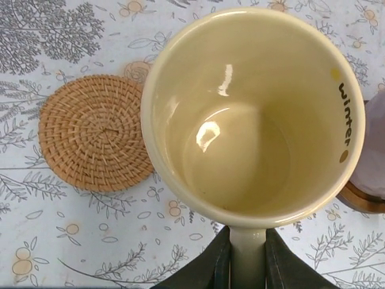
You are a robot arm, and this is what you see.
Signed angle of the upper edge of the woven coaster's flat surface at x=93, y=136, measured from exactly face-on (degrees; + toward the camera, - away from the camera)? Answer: -21
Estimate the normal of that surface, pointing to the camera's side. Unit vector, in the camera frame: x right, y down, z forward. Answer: (0.02, -0.34, -0.94)
